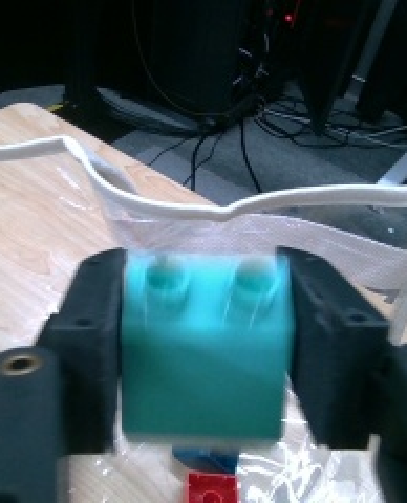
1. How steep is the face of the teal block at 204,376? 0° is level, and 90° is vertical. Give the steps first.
Normal (right, down, forward): [0.04, 0.22, -0.98]
Up: [0.14, -0.68, -0.72]
Result: 56°
